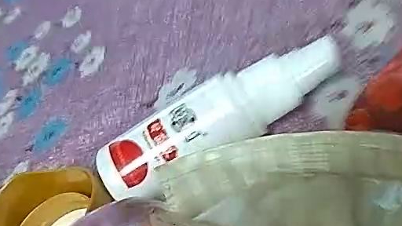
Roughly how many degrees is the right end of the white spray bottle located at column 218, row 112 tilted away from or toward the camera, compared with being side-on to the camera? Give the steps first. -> Ends: right column 342, row 53; left column 95, row 175
Axis, left to right (right, down, forward): (0.89, -0.45, 0.04)
Result: 5 degrees away
